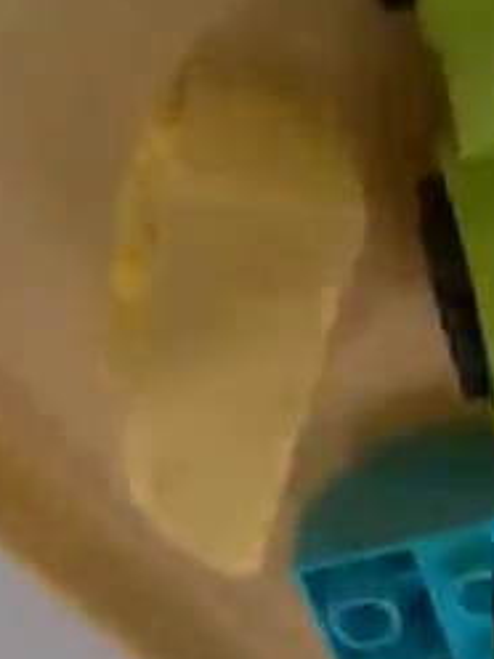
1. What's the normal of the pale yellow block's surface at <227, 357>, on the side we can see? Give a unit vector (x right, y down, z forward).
(-0.04, 0.50, -0.86)
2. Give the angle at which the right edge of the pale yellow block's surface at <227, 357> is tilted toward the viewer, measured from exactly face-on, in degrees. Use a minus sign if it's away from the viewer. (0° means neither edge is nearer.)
4
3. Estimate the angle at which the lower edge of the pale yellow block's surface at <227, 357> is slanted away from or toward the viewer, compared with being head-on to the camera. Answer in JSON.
{"direction": "away", "degrees": 32}
